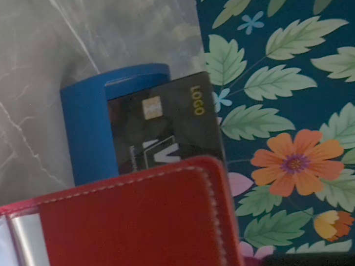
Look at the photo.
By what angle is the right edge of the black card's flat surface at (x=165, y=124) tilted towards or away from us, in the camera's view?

Away by 13°.

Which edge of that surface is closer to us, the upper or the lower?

Lower.

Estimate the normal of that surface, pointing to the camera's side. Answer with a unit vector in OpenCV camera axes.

x=0.25, y=-0.20, z=-0.95

